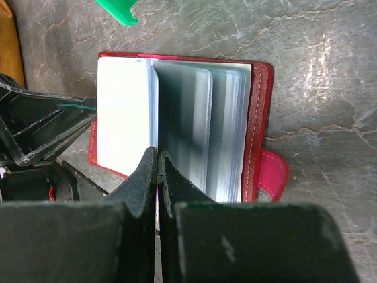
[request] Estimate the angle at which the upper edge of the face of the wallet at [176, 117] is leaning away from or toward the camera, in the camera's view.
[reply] toward by 8°
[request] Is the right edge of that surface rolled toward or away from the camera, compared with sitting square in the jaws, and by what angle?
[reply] toward by 47°
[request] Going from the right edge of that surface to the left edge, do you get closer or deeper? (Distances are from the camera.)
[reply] deeper
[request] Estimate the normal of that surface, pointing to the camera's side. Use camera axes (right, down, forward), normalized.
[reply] (-0.65, 0.16, -0.74)
